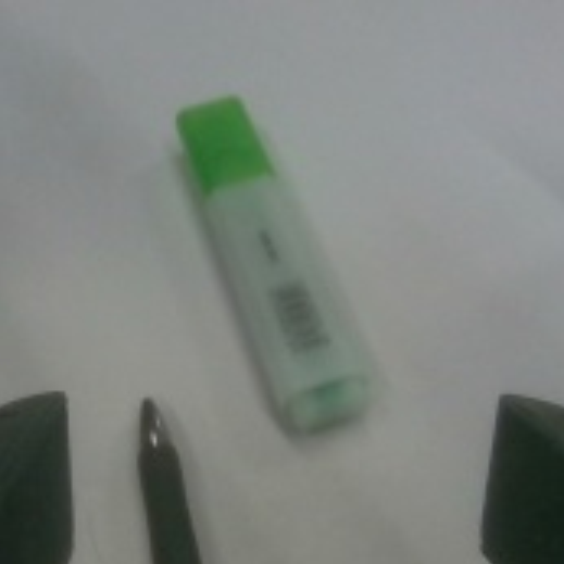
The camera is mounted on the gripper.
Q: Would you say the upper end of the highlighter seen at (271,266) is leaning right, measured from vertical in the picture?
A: no
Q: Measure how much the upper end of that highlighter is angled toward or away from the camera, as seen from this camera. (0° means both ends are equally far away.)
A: 38 degrees away
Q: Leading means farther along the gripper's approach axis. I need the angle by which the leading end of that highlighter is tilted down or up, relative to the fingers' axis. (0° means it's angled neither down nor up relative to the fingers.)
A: 43 degrees up
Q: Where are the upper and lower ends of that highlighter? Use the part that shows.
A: (204,100) and (334,422)
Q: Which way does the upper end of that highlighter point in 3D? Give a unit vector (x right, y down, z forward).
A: x=-0.32, y=-0.77, z=0.56
